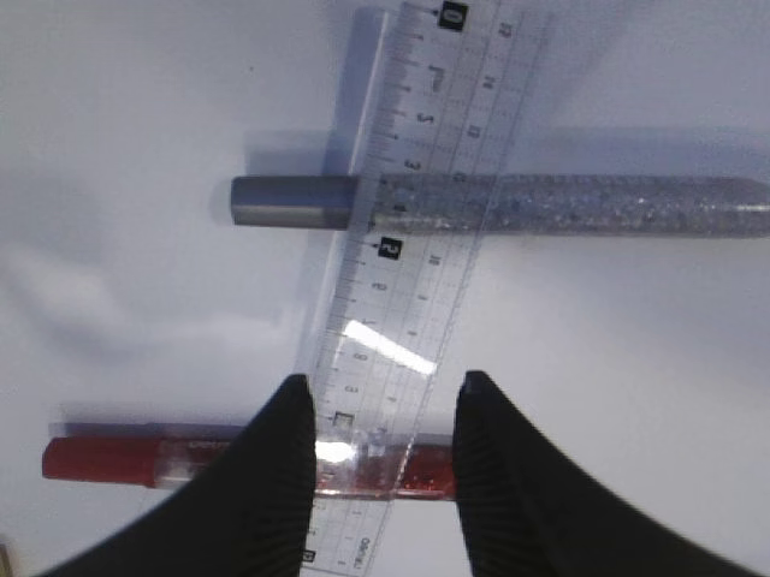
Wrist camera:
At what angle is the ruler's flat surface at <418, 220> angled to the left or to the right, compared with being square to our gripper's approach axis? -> 4 degrees left.
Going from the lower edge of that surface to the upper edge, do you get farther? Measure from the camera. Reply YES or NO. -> NO
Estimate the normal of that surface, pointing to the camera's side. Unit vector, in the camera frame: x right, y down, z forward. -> [-0.04, 0.42, -0.91]
